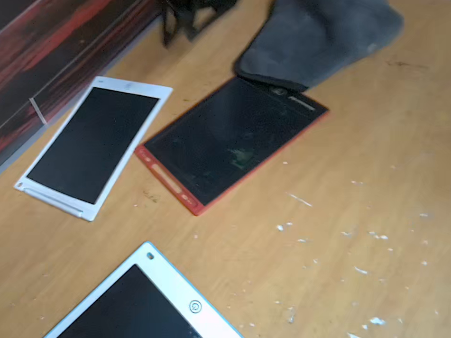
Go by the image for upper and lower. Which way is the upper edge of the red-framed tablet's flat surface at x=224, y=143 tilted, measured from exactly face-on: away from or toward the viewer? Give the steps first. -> Normal (right, down, forward): (-0.01, -0.63, -0.78)
Result: Away.
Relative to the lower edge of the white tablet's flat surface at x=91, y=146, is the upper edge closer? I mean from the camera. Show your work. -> Normal (right, down, forward): (0.00, -0.62, -0.78)
Result: Nope.
